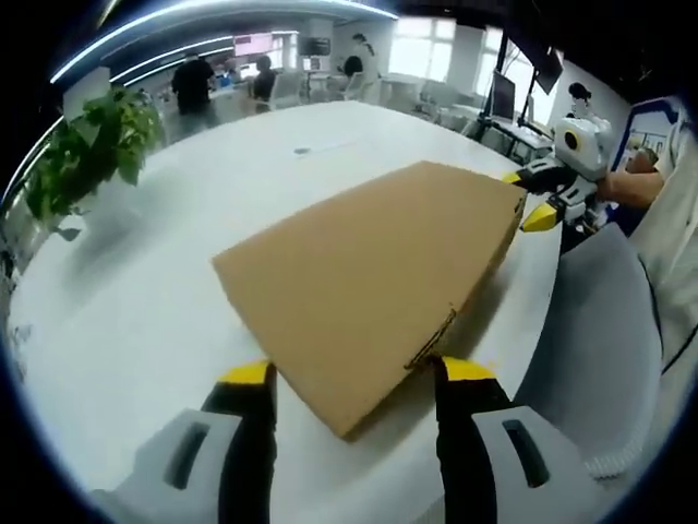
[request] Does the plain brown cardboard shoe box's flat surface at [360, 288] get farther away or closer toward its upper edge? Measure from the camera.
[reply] farther away
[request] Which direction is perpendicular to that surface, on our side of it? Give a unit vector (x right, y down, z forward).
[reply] x=-0.02, y=-0.72, z=-0.69
